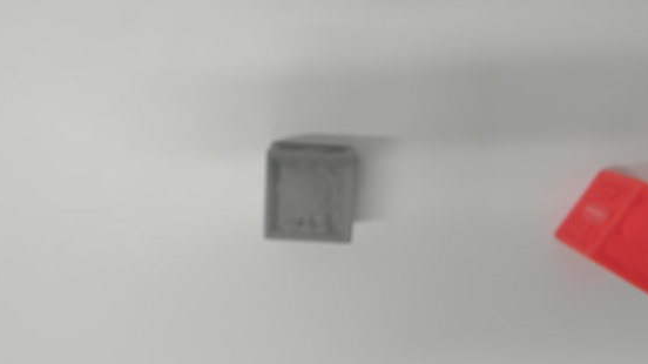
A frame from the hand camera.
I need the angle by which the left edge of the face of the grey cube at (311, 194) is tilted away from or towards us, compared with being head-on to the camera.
0 degrees
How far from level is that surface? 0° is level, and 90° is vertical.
1 degree
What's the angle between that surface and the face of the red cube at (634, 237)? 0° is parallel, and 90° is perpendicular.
1 degree
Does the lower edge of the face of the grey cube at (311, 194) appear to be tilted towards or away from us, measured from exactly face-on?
Away
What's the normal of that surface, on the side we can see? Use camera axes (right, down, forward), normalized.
(0.03, 0.15, -0.99)
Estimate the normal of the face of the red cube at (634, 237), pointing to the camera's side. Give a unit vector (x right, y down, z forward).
(0.02, 0.13, -0.99)
